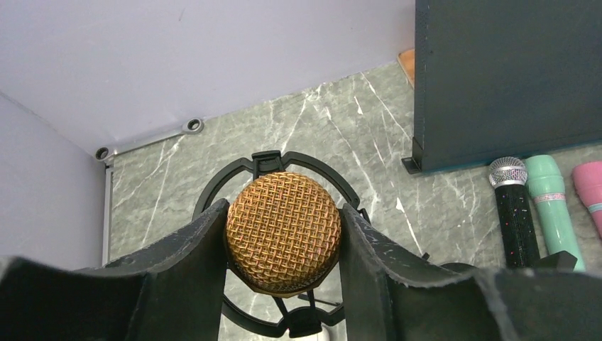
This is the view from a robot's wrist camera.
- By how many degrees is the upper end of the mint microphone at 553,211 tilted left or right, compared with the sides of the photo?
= left by 15 degrees
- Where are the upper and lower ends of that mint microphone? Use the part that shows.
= 538,155 and 570,270
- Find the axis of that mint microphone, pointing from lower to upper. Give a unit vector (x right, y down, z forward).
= x=-0.01, y=-0.95, z=0.32
